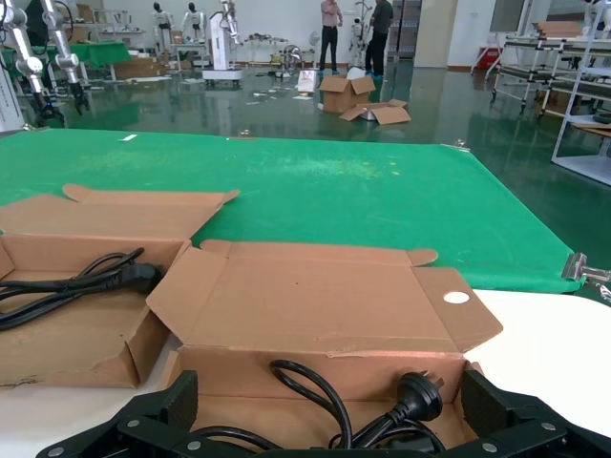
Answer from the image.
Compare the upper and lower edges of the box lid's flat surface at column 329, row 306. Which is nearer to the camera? lower
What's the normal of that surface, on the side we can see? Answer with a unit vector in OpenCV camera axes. (0.01, -0.93, -0.37)
